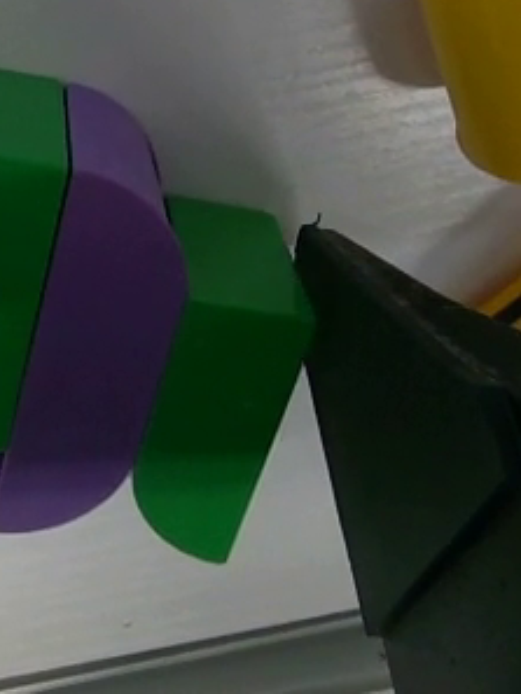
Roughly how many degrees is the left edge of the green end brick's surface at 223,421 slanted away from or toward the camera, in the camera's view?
11° toward.
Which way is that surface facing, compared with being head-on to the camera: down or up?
Down.
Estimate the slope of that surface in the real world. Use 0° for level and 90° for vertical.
2°.
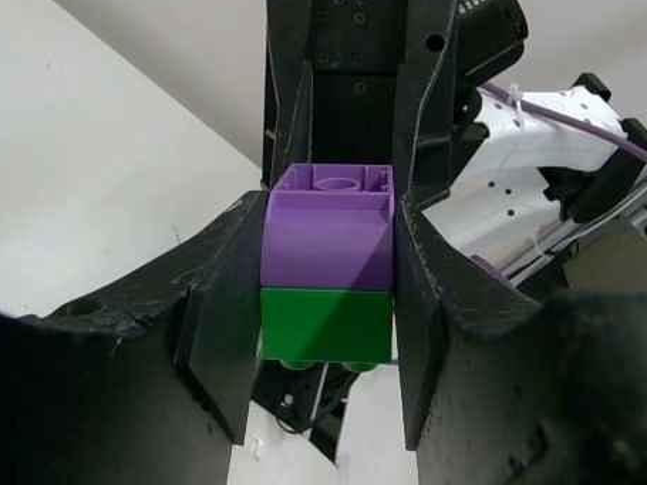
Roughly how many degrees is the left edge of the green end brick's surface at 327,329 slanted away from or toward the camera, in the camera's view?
5° away.
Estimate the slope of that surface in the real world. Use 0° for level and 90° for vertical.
78°.
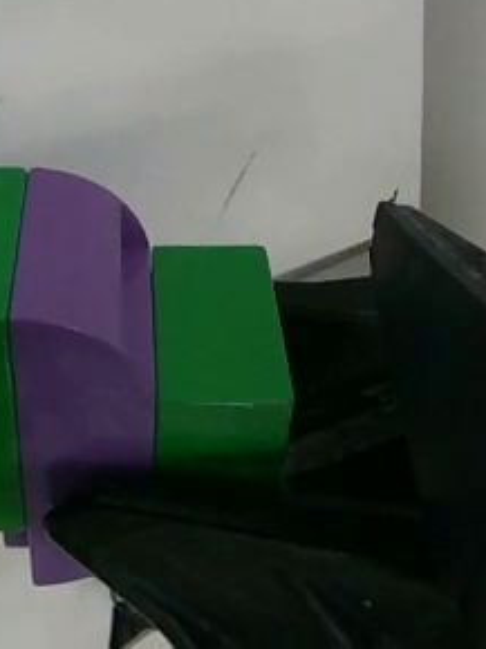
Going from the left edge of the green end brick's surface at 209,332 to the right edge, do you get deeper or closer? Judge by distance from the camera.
Deeper.
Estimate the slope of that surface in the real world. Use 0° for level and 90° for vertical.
66°.
